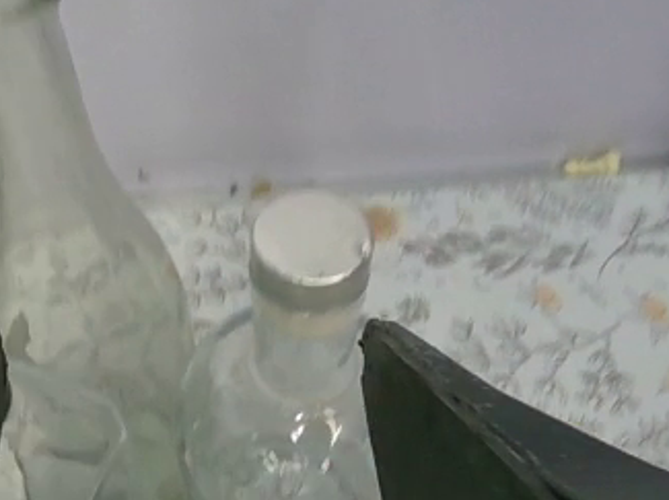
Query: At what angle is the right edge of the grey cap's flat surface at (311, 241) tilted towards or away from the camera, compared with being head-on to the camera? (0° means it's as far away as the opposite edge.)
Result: 2° away
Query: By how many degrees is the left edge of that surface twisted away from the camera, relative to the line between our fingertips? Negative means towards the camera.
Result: 4
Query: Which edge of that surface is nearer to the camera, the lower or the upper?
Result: lower
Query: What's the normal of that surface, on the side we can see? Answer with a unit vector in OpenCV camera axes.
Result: x=0.04, y=-0.70, z=-0.72
